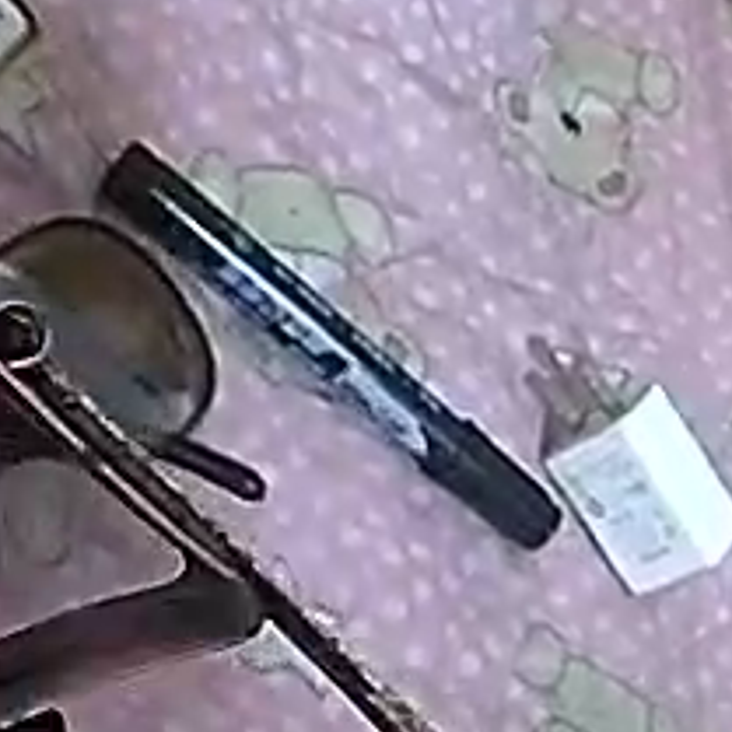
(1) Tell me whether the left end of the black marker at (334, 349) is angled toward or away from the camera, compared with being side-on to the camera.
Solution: toward
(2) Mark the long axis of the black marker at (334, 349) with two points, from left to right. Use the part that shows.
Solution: (111, 159) and (556, 540)
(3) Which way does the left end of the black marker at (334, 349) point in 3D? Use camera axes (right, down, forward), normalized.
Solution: (-0.71, -0.60, -0.37)
